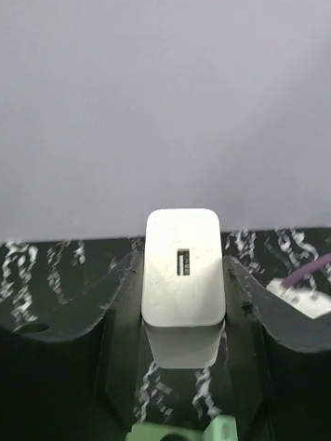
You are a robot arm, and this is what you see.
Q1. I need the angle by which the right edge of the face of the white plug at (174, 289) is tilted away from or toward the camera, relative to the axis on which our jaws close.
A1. 0°

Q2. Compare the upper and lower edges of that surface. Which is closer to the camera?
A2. lower

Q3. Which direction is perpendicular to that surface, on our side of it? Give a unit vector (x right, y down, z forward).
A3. (-0.04, -0.54, -0.84)

